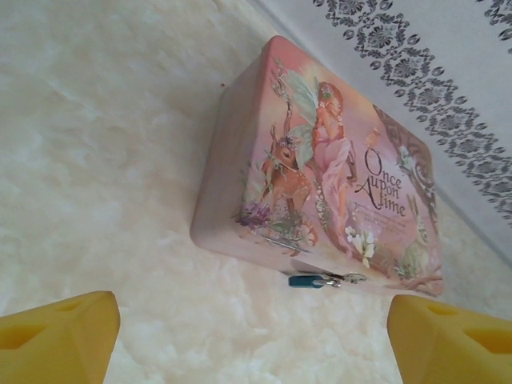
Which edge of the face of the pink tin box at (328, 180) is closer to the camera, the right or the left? left
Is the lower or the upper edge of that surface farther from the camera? upper
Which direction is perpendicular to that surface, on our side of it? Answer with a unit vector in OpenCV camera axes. [0.57, -0.25, -0.78]
